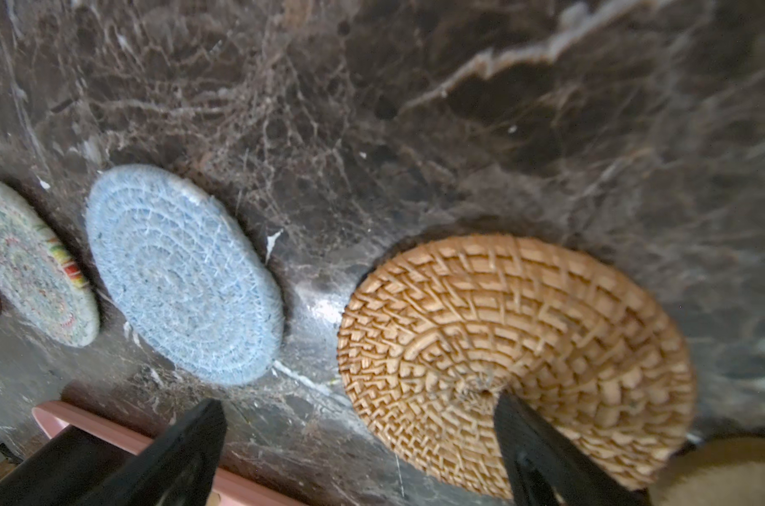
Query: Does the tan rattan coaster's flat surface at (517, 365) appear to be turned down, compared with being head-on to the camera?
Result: Yes.
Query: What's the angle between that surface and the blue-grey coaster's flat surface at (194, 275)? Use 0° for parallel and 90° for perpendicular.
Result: 2 degrees.
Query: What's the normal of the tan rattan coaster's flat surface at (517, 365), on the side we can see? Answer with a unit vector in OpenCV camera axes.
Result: x=-0.27, y=0.39, z=-0.88
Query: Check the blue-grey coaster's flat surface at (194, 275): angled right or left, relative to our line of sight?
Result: Left.
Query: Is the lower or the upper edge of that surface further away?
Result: Lower.
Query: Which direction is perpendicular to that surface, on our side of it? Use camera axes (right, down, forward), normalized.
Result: x=-0.26, y=0.42, z=-0.87
